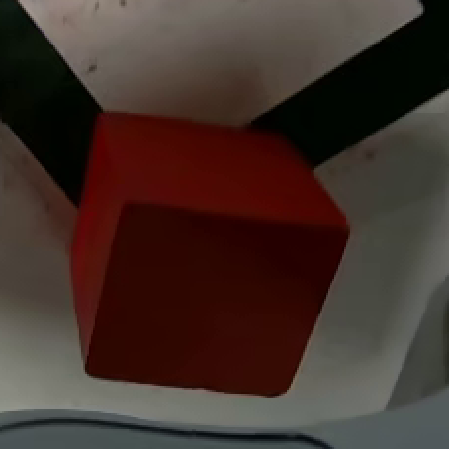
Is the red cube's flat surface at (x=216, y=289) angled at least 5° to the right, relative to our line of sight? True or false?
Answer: true
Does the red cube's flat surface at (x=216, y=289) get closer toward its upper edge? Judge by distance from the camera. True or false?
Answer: true
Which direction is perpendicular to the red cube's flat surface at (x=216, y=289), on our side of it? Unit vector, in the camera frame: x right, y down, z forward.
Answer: [0.24, 0.44, -0.87]
